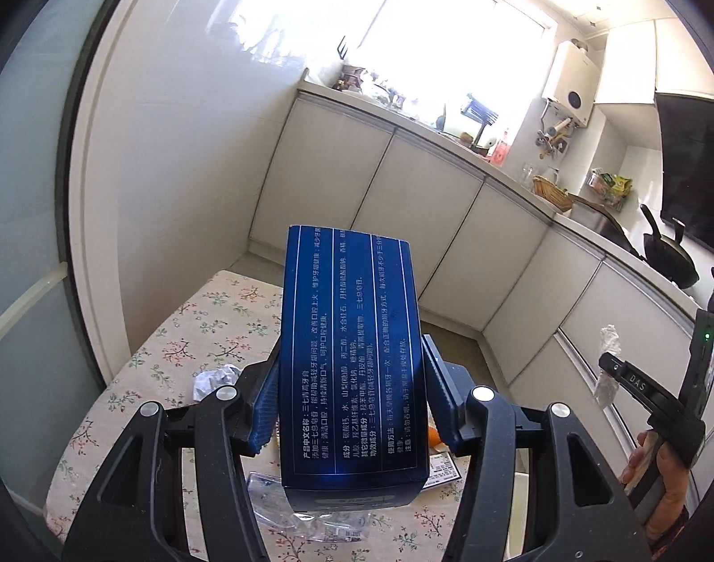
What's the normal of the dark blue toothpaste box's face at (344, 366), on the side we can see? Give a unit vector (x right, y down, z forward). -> [0.17, -0.45, -0.88]
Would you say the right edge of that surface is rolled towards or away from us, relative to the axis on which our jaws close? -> away
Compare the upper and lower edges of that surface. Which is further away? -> upper
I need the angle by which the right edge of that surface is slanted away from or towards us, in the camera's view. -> away by 7 degrees
